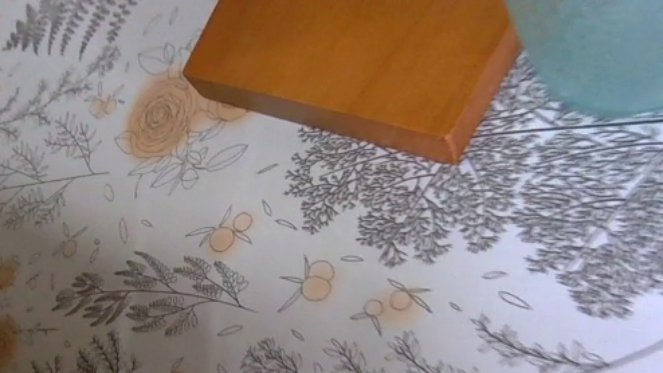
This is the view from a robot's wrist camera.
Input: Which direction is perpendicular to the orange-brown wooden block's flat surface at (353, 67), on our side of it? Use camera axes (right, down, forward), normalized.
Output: [-0.36, -0.41, -0.84]
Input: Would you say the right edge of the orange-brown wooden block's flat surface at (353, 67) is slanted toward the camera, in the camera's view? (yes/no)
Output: Yes
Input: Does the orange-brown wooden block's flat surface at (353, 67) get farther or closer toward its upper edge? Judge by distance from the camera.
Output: Farther
